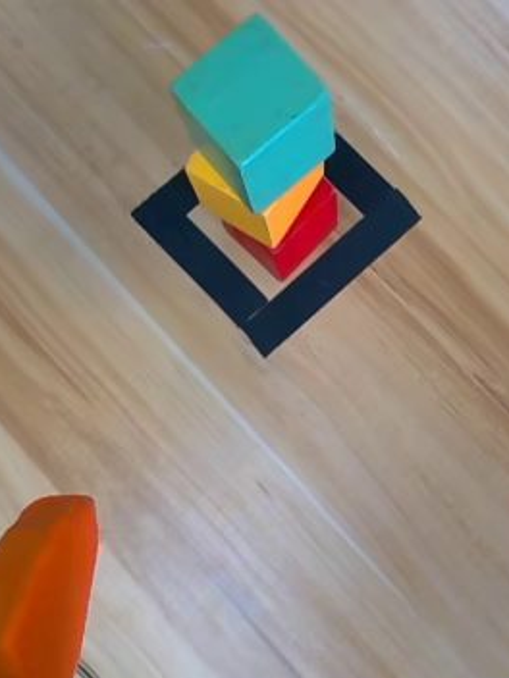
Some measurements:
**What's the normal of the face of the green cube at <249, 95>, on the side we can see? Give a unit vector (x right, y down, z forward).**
[-0.12, -0.22, -0.97]

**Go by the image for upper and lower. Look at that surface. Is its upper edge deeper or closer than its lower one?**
Deeper

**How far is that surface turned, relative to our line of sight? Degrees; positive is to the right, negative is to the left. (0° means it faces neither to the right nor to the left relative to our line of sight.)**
-8

